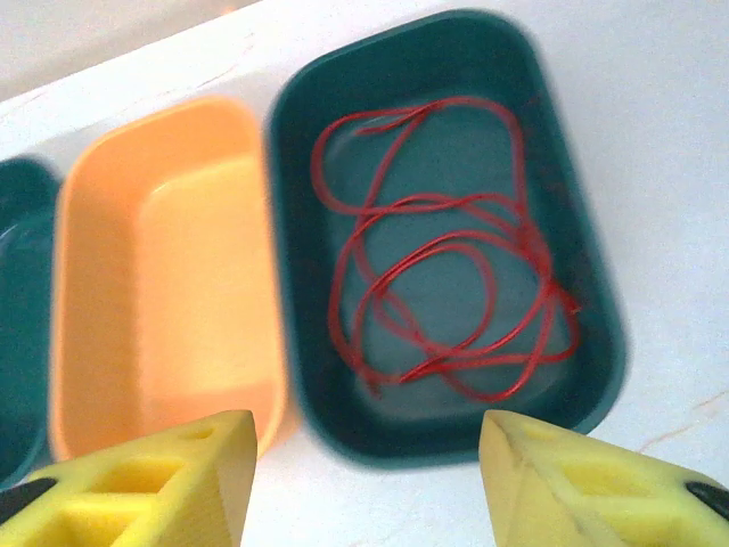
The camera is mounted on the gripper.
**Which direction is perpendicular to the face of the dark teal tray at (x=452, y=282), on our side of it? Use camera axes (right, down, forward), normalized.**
x=-0.30, y=-0.23, z=-0.93

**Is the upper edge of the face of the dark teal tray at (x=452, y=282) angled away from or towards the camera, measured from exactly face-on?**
away

